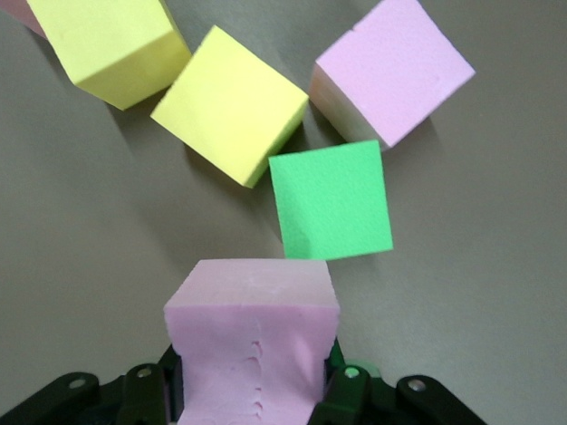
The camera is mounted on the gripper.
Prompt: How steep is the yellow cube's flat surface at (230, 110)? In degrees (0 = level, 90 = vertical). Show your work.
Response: Normal (right, down, forward): [0.00, 0.04, -1.00]
Up: [0.02, 0.07, -1.00]
Result: 2°

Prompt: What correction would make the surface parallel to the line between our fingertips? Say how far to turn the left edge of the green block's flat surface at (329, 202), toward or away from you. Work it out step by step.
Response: Normal (right, down, forward): [0.02, 0.06, -1.00]
Line between the fingertips: [1.00, -0.02, 0.01]
Result: 0°

